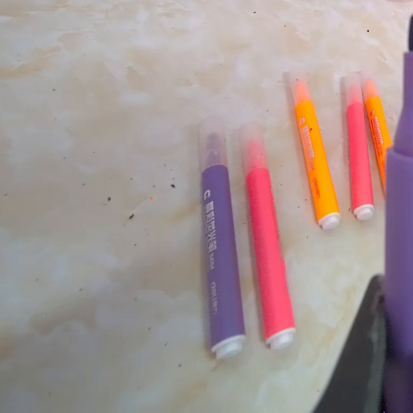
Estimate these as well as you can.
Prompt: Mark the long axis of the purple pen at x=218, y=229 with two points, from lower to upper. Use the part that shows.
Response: x=228, y=357 and x=210, y=118

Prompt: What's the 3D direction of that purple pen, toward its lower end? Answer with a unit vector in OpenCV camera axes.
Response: x=0.11, y=0.87, z=-0.47

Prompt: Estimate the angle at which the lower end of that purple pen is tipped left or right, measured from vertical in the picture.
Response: right by 4 deg

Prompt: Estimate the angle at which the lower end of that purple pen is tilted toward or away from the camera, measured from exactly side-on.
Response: toward the camera by 27 deg

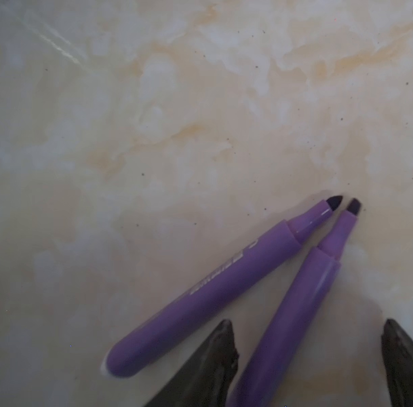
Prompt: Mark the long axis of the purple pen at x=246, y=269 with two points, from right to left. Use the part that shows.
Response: x=342, y=196 and x=104, y=376

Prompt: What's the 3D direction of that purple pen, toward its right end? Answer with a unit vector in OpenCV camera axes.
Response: x=0.77, y=-0.57, z=-0.28

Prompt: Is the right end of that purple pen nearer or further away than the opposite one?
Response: nearer

